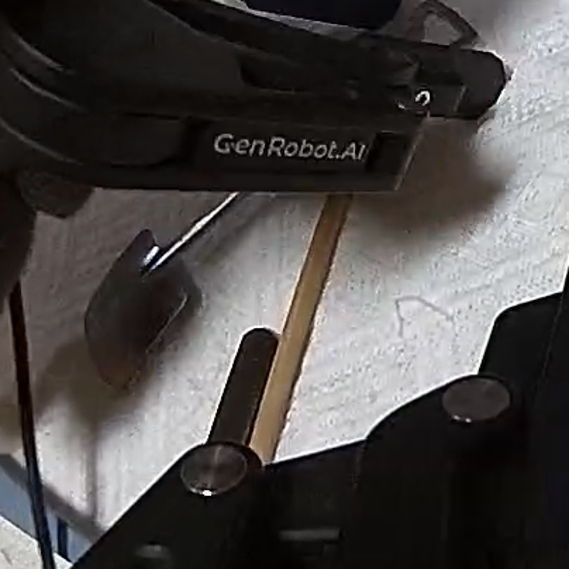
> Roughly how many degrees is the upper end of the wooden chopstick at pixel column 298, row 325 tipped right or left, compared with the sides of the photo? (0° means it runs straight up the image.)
17 degrees right
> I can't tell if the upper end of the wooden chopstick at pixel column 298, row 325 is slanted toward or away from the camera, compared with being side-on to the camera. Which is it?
away from the camera
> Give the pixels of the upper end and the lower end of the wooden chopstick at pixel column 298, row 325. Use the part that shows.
column 340, row 195 and column 261, row 455
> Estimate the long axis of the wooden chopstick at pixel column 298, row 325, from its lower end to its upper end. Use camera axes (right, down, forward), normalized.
(0.33, -0.92, 0.23)
